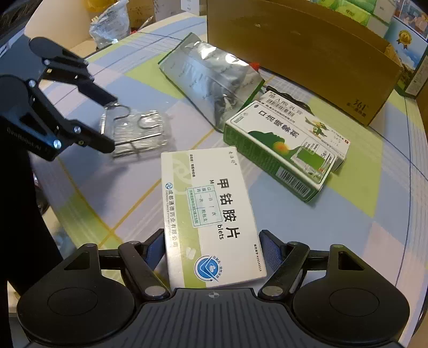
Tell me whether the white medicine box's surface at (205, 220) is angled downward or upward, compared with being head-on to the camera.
up
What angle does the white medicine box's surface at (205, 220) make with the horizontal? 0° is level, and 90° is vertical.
4°
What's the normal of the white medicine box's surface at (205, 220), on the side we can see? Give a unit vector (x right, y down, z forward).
(0.02, -0.56, -0.83)
